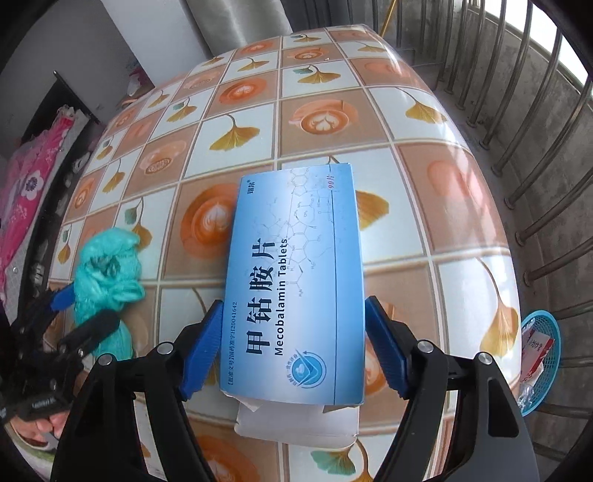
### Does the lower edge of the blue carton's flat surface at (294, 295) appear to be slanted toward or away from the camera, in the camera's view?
Toward the camera.

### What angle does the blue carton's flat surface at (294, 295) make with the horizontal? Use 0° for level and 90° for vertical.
5°.

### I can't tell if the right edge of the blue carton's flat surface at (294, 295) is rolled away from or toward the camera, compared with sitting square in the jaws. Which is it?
Toward the camera.

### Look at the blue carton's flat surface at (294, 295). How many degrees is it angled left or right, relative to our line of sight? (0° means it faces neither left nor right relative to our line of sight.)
Left by 12°.

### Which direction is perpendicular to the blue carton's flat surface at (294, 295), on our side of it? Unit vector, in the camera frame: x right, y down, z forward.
[-0.19, -0.45, -0.87]

